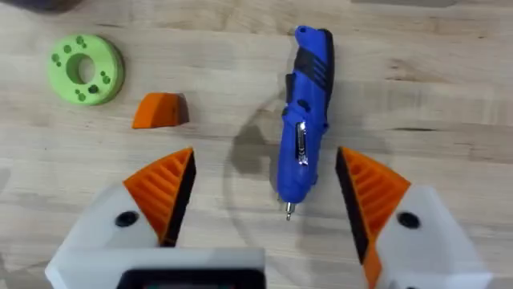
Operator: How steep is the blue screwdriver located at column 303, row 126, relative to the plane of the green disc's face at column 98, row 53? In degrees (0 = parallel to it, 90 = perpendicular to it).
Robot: 3 degrees
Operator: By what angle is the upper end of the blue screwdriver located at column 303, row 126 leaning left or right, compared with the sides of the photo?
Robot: Right by 9 degrees
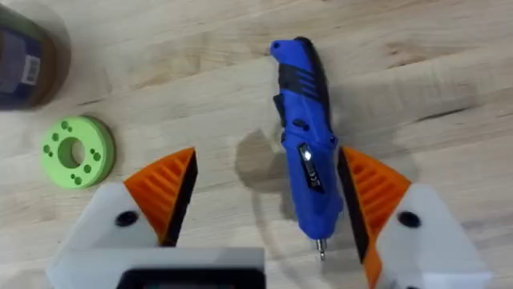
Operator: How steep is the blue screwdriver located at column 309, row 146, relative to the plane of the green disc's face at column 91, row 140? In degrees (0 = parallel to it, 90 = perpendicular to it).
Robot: 3 degrees
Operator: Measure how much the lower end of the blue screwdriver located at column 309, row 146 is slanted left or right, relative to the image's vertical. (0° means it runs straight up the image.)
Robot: Right by 7 degrees
